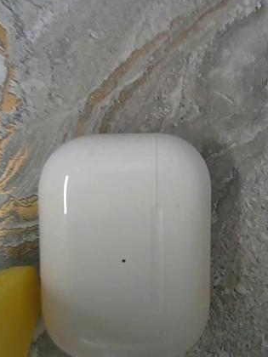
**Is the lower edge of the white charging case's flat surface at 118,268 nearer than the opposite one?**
No

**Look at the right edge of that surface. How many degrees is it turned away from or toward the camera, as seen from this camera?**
7 deg toward

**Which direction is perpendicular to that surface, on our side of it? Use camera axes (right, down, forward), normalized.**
x=-0.08, y=0.12, z=-0.99

